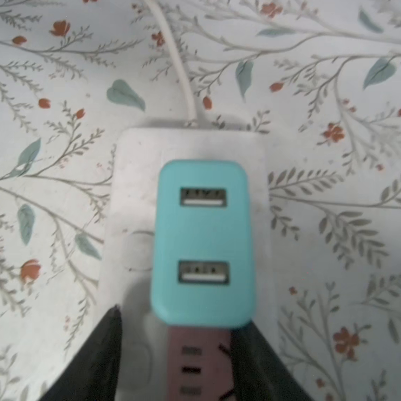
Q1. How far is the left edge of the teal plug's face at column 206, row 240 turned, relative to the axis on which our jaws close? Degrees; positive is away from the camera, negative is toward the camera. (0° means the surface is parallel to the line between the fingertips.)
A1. 2

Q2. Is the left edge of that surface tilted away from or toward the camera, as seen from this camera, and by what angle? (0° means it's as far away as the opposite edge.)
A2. 5 degrees toward the camera

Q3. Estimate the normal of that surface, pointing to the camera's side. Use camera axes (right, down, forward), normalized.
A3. [0.06, -0.27, -0.96]

